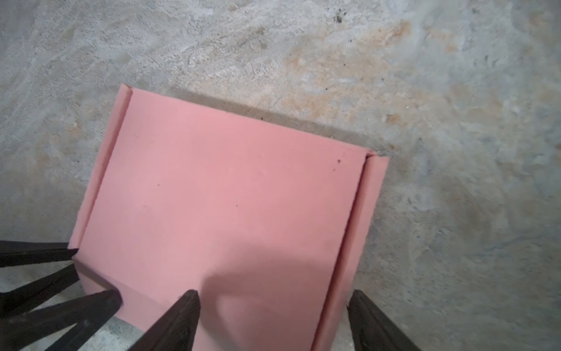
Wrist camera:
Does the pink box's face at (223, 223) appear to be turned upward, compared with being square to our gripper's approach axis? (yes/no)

Yes.

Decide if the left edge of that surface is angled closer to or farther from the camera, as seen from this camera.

Farther.

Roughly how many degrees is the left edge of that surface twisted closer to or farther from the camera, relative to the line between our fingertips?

Farther by 12°.

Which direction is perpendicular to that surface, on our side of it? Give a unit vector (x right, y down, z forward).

x=-0.15, y=-0.16, z=-0.97

